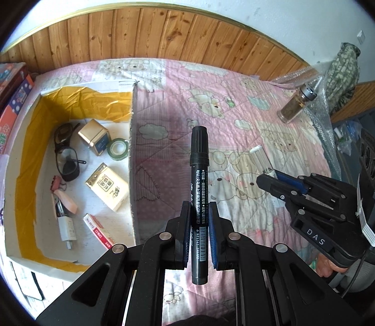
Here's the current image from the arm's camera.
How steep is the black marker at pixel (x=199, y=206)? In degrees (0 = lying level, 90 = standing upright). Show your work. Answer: Ends: upper (x=199, y=125); lower (x=200, y=285)
Axis, lower to upper (right, down, forward): x=0.01, y=-0.97, z=0.24
Up: x=0.24, y=-0.43, z=-0.87
Result: 12°.
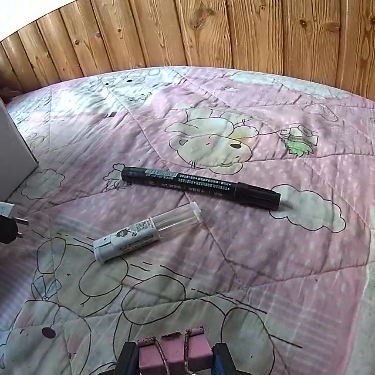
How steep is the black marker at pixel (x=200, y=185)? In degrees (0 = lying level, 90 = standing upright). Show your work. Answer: Ends: right (x=279, y=202); left (x=121, y=173)
Axis, left to right (right, down, forward): x=0.92, y=0.16, z=-0.36
Up: x=-0.13, y=-0.74, z=-0.66
Result: 0°.
